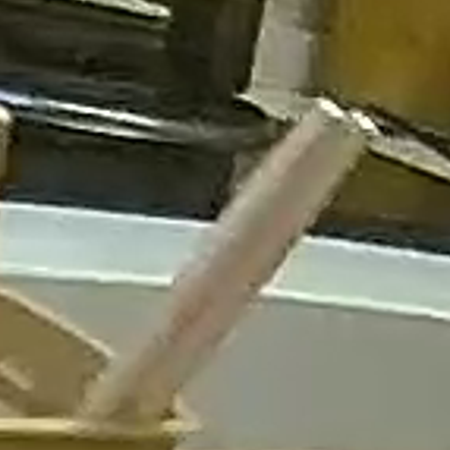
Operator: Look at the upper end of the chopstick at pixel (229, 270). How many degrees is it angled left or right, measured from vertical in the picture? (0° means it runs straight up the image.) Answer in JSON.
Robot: {"direction": "right", "degrees": 36}
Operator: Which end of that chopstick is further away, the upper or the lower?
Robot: Lower
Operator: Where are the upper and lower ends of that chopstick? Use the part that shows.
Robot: (350, 105) and (108, 437)
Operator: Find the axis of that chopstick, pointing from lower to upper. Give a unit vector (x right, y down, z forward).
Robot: x=0.54, y=-0.77, z=-0.32
